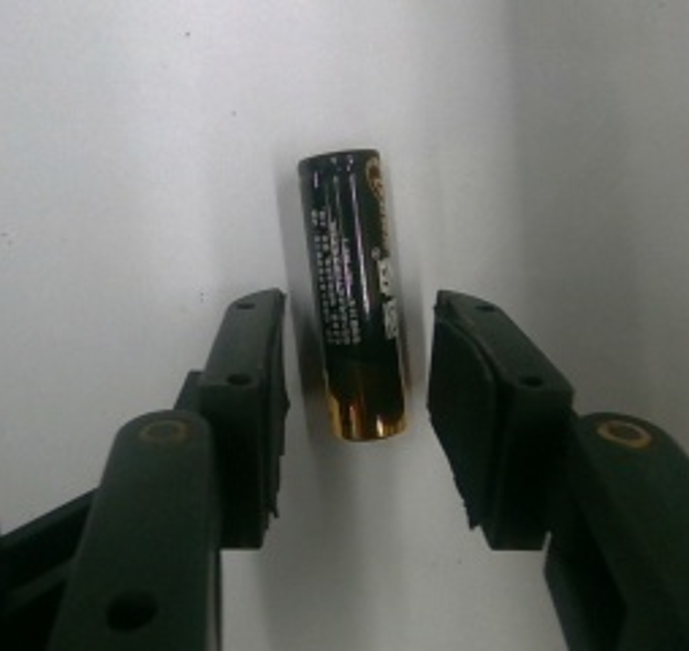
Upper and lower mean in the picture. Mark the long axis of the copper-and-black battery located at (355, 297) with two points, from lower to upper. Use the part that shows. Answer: (376, 438) and (334, 152)
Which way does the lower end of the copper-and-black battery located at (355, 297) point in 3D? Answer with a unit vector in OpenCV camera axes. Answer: x=0.15, y=0.98, z=0.14
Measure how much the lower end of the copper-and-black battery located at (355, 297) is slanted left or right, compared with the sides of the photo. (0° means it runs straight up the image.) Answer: right by 8 degrees
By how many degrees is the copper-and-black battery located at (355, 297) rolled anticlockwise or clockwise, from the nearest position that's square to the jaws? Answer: anticlockwise by 10 degrees
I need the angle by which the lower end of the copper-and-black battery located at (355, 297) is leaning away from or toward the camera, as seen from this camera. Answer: away by 6 degrees
